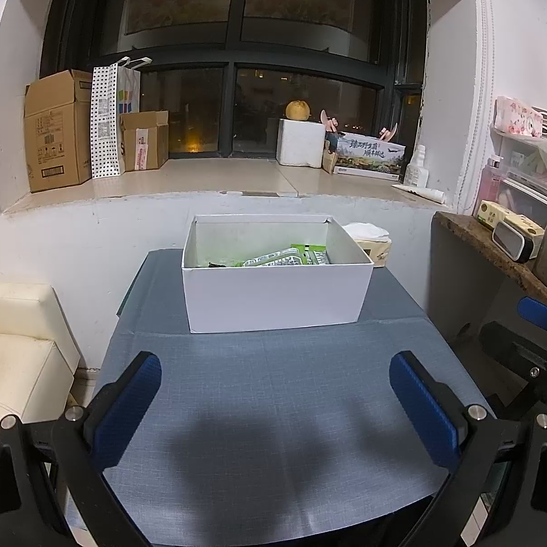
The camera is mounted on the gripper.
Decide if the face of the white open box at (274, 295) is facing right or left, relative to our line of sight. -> Right
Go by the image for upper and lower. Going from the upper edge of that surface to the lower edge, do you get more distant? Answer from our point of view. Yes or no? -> Yes
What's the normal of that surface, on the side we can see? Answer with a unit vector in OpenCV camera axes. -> [0.17, 0.55, -0.82]
